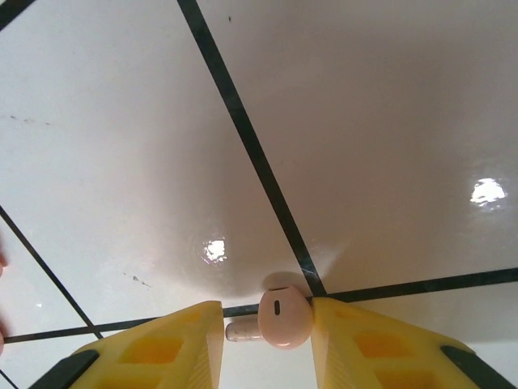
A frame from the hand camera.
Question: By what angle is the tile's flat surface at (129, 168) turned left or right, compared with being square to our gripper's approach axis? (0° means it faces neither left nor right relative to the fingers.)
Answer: 16° left

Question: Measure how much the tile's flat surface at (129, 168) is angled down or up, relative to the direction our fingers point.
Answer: 1° down

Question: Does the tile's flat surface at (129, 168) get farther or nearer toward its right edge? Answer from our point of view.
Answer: nearer

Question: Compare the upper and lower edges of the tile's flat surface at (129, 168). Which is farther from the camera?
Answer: the lower edge

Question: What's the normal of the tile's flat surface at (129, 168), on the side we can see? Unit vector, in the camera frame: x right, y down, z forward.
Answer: (-0.27, 0.44, -0.85)

